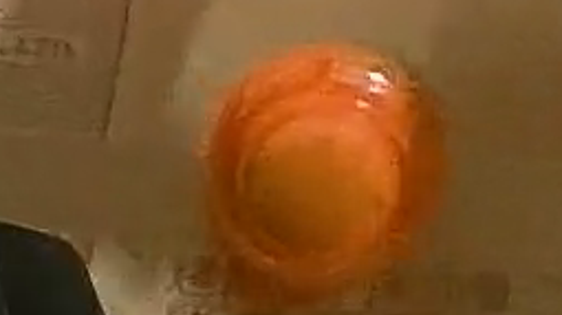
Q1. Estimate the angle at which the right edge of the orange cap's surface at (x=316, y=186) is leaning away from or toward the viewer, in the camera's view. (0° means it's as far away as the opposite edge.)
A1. 16 degrees toward the viewer

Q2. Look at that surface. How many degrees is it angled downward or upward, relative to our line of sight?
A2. 3 degrees downward

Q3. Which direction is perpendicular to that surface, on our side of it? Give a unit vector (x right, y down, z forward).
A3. (-0.30, 0.02, -0.95)

